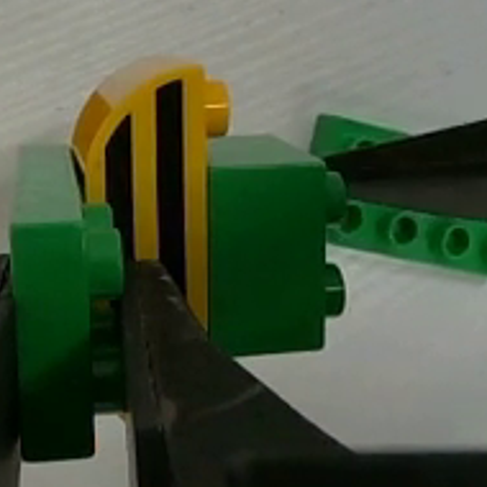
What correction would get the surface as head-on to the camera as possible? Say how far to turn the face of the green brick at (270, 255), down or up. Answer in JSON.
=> {"turn": "up", "degrees": 14}
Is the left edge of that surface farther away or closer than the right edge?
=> closer
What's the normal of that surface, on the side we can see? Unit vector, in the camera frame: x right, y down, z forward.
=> x=0.26, y=0.22, z=-0.94
